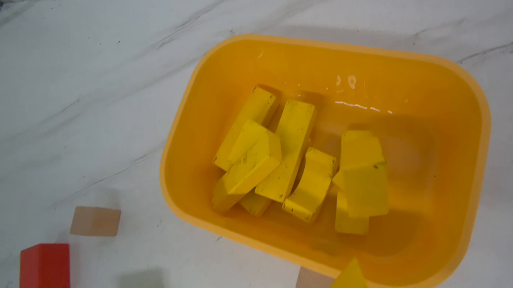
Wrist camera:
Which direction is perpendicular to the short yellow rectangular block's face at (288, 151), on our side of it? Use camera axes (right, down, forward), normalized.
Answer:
[-0.40, -0.31, -0.86]
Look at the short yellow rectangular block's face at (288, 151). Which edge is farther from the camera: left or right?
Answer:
Left.
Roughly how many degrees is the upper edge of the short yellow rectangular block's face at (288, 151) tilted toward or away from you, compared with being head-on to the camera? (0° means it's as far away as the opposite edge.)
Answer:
18° away.
